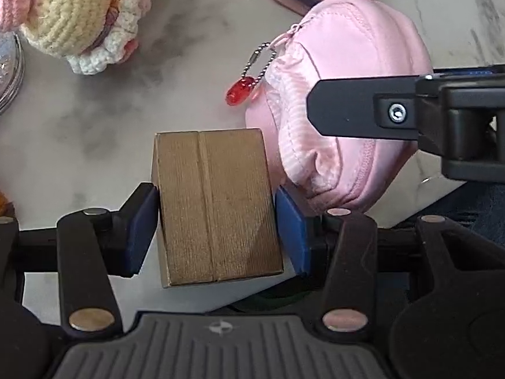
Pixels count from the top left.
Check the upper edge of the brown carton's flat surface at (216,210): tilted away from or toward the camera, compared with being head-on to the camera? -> away
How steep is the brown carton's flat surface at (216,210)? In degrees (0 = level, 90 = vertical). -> 9°
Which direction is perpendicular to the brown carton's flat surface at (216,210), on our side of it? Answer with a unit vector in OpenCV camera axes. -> (0.20, -0.23, -0.95)
